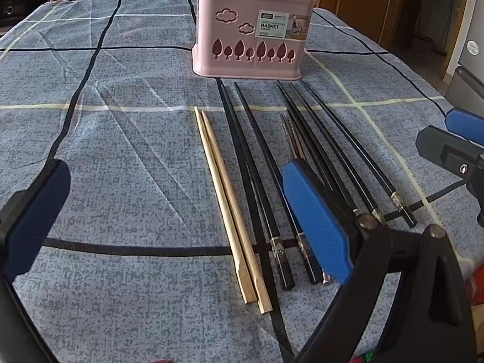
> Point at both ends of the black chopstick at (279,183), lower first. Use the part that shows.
(316,284) and (235,82)
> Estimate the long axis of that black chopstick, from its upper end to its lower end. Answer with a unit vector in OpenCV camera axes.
x=0.25, y=0.79, z=-0.56
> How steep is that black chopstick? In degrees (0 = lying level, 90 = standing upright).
2 deg
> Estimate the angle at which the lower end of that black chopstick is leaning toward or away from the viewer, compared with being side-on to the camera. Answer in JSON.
{"direction": "toward", "degrees": 37}
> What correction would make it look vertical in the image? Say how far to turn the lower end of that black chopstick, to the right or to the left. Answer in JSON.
{"turn": "left", "degrees": 22}
